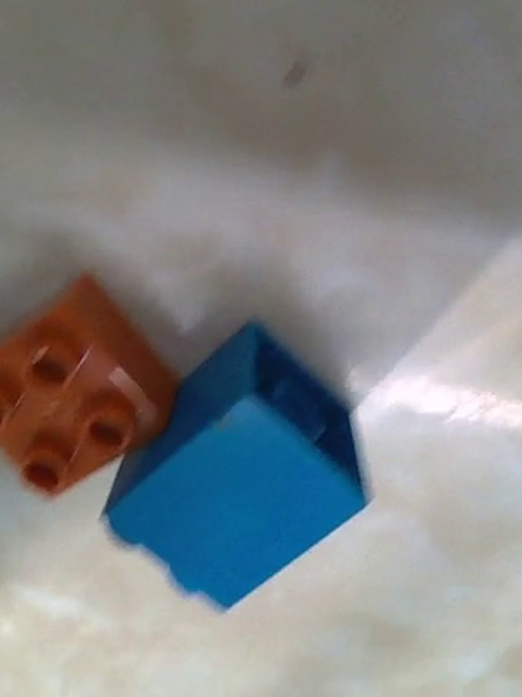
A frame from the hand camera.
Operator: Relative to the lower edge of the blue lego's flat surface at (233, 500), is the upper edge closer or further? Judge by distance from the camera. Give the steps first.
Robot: Normal (right, down, forward): [-0.05, 0.45, -0.89]
Result: closer
